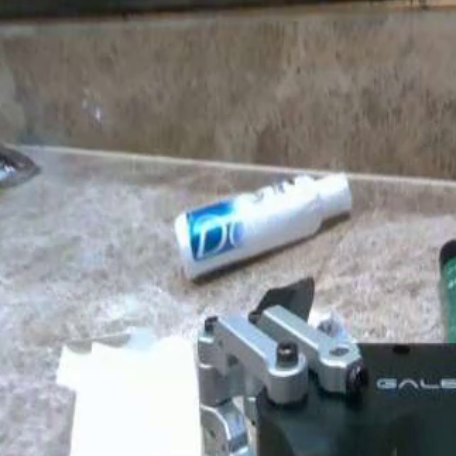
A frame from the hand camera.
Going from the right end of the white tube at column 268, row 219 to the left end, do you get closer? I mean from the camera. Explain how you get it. Ends: left column 178, row 251; right column 349, row 190
Axis, right to left (right, down, forward): x=-0.96, y=0.25, z=-0.09
Result: Yes.
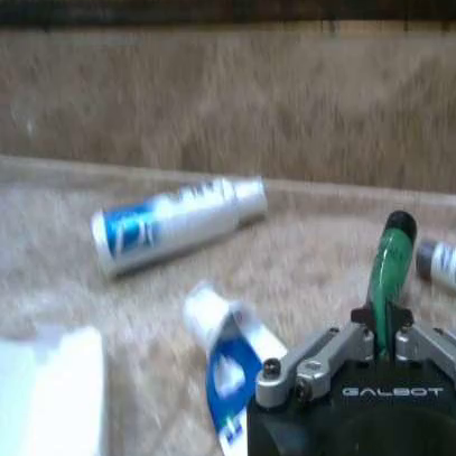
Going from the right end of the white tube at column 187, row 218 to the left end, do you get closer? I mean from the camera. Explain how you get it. Ends: left column 97, row 252; right column 264, row 190
Axis, right to left (right, down, forward): x=-0.93, y=0.29, z=-0.24
Result: Yes.
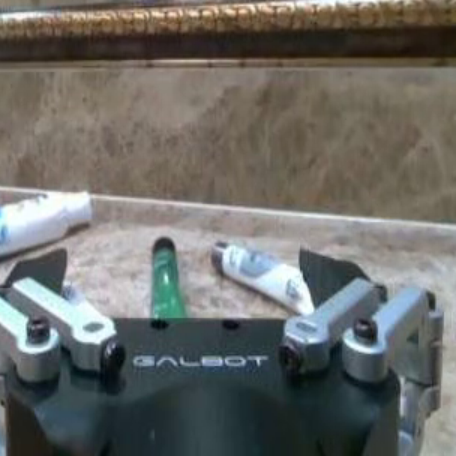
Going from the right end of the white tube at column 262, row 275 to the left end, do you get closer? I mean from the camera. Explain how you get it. Ends: left column 212, row 250; right column 314, row 302
Axis, right to left (right, down, forward): x=-0.79, y=-0.26, z=0.56
Result: No.
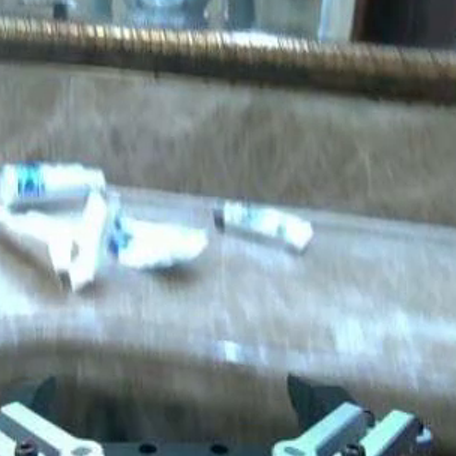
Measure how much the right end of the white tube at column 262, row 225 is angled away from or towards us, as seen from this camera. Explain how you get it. Ends: right column 312, row 237; left column 213, row 213
Axis, left to right (right, down, forward): x=0.90, y=0.17, z=-0.39
Result: 19° towards us.
